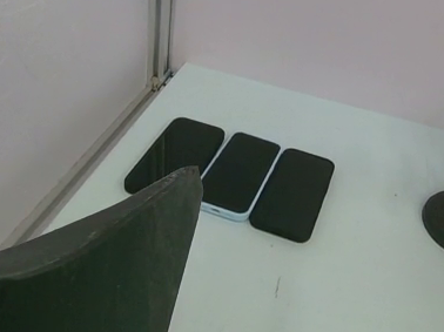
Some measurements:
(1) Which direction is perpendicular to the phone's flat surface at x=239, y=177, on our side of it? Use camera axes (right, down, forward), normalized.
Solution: [0.09, -0.73, -0.67]
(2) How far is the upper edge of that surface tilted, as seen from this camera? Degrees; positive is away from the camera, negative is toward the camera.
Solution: 46
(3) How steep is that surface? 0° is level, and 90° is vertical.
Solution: 0°
